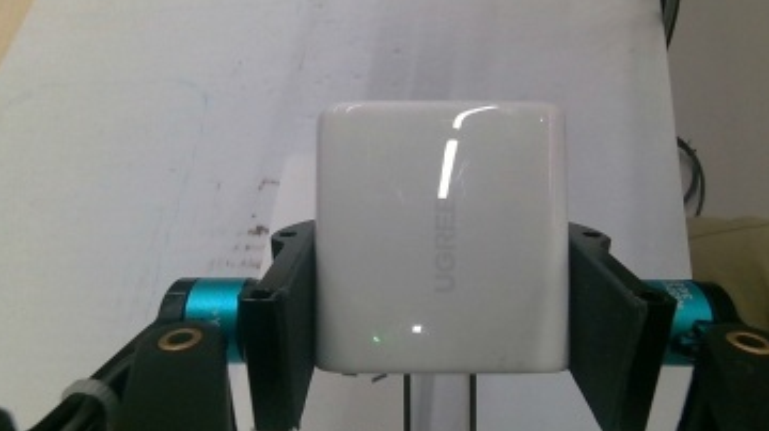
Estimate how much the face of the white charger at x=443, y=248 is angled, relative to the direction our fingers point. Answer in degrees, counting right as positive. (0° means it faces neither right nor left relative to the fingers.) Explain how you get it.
Normal (right, down, forward): x=-0.03, y=-0.11, z=-0.99
Fingers: x=0.02, y=-0.24, z=0.97
Result: -1
